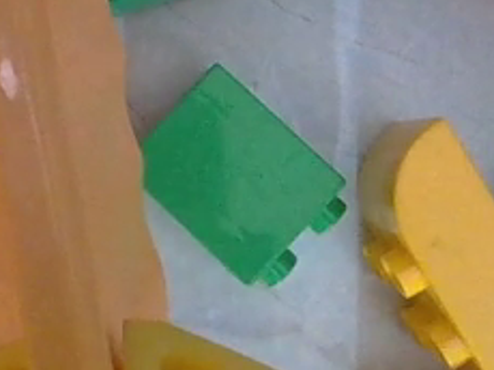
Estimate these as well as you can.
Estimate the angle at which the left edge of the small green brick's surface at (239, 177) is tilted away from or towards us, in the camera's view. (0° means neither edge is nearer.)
5 deg towards
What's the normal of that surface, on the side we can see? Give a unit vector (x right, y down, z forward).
(0.09, 0.04, -0.99)
